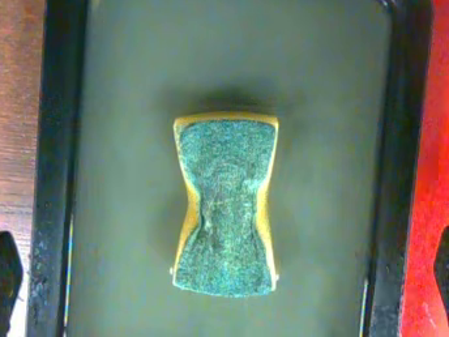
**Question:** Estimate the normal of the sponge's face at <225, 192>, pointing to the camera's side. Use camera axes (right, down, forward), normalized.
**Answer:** x=-0.03, y=0.19, z=-0.98

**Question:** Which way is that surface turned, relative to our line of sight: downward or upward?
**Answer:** down

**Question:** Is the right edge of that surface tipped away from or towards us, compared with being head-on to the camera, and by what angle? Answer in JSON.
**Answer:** {"direction": "towards", "degrees": 2}

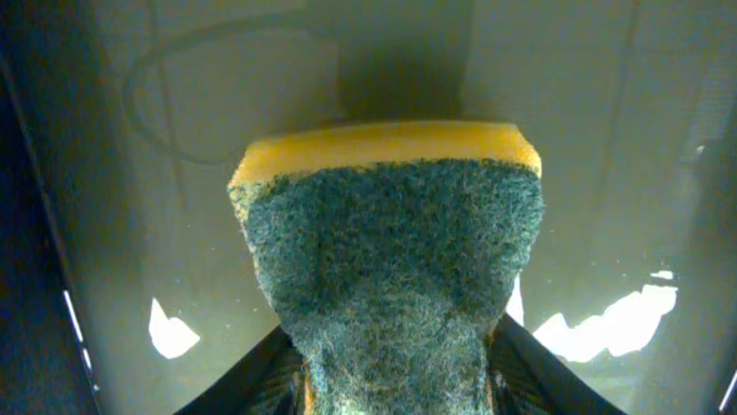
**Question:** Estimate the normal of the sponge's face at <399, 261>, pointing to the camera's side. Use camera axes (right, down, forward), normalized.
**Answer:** x=-0.07, y=0.37, z=-0.93

